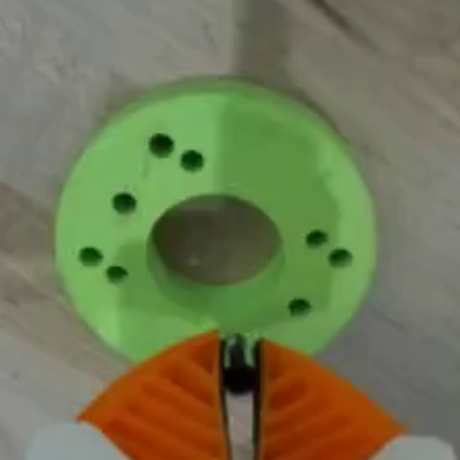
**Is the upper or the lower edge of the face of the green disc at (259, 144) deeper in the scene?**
lower

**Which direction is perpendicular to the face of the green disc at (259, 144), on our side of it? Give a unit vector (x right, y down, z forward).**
x=-0.01, y=0.42, z=-0.91

